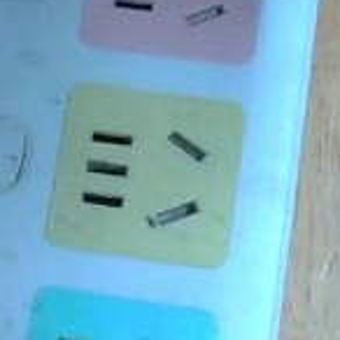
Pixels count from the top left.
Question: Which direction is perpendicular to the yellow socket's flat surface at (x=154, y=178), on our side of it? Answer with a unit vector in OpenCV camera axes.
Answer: x=0.17, y=-0.37, z=-0.91

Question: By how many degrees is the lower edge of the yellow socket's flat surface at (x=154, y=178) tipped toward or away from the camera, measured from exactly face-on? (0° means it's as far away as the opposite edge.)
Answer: Toward the camera by 22°

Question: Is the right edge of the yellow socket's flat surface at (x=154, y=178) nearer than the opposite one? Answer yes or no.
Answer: No

